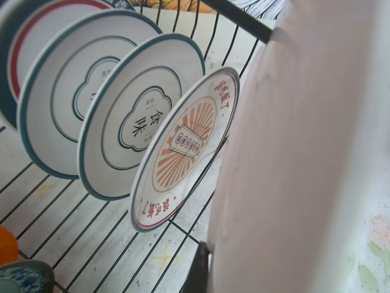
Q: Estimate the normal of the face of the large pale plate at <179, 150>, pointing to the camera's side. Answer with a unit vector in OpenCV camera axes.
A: (0.80, 0.50, -0.33)
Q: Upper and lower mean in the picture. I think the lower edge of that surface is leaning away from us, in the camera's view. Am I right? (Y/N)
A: Y
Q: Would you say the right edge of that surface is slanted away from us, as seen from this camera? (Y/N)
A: Y
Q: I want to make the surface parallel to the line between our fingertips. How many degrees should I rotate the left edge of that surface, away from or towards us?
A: turn it 56° away from us
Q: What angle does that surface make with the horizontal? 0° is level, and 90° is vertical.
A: 80°
